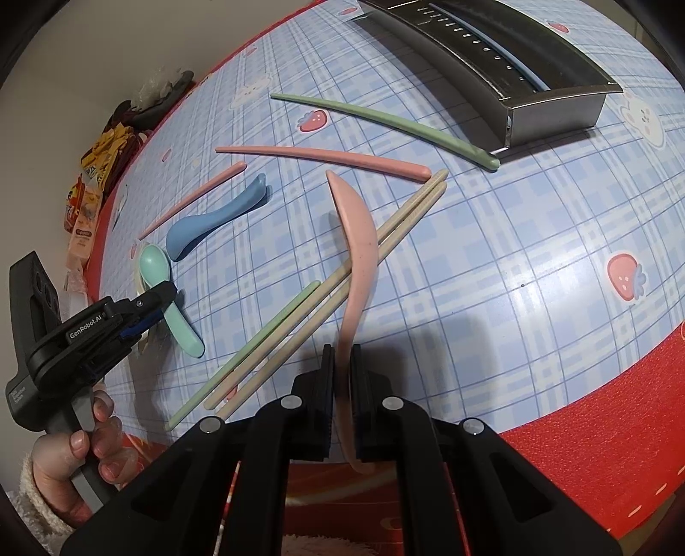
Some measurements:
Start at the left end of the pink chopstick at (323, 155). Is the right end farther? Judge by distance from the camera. No
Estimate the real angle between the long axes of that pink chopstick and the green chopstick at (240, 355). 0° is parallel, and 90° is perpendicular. 64°
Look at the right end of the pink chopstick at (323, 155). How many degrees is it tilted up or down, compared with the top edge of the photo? 7° down
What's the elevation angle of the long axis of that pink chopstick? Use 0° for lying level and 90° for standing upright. 0°
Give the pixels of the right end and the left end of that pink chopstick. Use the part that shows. (430, 176) and (215, 149)
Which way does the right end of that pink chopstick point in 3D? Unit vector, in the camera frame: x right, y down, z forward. (0.80, 0.37, -0.47)
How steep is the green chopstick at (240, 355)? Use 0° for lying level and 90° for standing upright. 1°
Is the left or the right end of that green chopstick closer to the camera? Right
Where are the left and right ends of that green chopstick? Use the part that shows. (165, 430) and (319, 280)
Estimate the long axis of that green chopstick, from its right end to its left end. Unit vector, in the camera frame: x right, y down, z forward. (-0.72, 0.66, 0.22)
